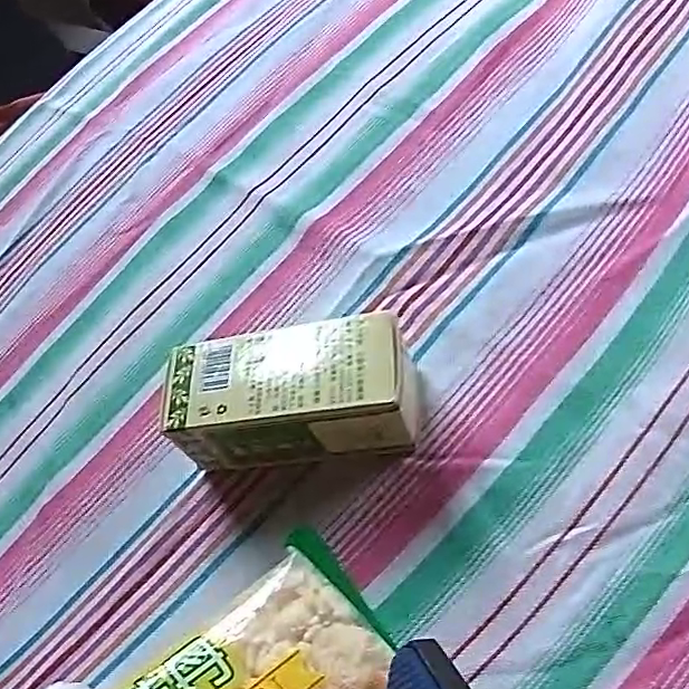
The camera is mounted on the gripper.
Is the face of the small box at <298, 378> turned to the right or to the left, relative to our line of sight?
left
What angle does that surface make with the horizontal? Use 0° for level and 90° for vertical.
1°
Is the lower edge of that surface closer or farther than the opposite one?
closer
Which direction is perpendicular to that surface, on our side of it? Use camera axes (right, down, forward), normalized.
(-0.29, -0.50, -0.81)
